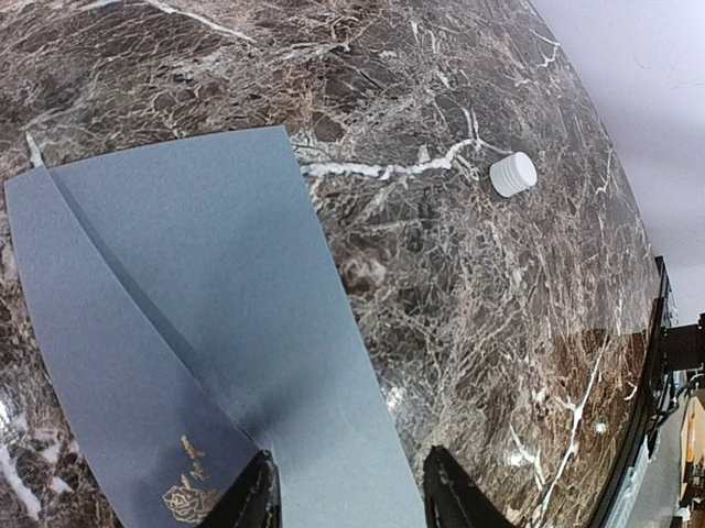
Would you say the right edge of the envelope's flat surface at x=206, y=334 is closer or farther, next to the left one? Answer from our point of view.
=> farther
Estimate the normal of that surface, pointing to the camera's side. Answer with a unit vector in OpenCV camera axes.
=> (0.54, -0.21, -0.81)
